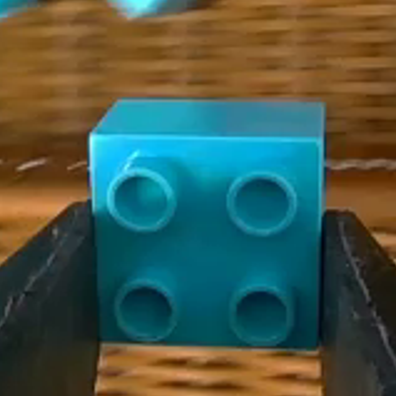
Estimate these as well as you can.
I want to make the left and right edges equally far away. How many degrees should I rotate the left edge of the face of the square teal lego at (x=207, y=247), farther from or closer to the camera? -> Turn it closer to the camera by 6 degrees
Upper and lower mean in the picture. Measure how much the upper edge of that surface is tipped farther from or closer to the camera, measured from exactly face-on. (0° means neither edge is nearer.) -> Closer by 24 degrees
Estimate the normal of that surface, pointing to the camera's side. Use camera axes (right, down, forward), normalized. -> [-0.11, 0.36, -0.93]
